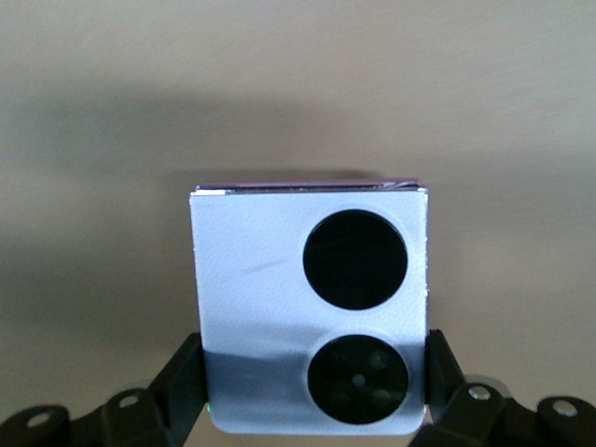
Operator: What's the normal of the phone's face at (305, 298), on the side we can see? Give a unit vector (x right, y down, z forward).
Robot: (-0.19, 0.22, -0.96)
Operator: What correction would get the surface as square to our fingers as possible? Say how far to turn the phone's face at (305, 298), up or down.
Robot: Turn it up by 2 degrees
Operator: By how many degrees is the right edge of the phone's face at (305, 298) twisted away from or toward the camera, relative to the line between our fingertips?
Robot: Toward the camera by 6 degrees
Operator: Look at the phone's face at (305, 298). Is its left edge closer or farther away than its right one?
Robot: Farther away
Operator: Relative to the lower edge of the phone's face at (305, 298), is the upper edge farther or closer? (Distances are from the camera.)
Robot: Closer
